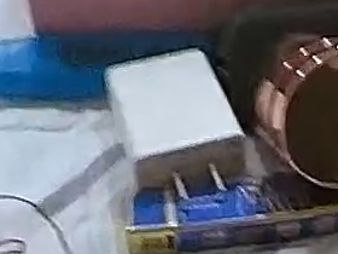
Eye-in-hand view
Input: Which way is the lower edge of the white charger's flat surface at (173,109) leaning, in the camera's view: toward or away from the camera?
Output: toward
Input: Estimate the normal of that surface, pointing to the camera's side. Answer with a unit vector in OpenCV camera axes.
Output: (-0.05, -0.71, -0.70)
